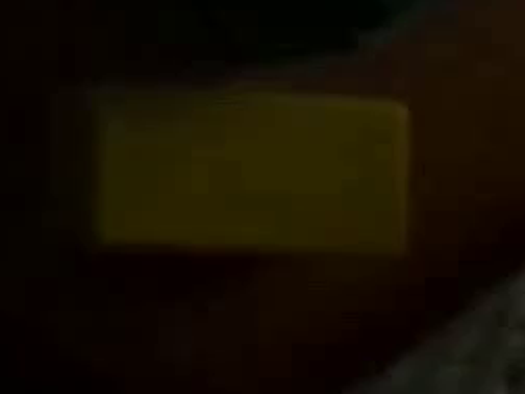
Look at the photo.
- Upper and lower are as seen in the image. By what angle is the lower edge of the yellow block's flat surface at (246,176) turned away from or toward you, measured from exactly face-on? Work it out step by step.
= Normal (right, down, forward): (0.29, 0.01, -0.96)
Result: 0 deg
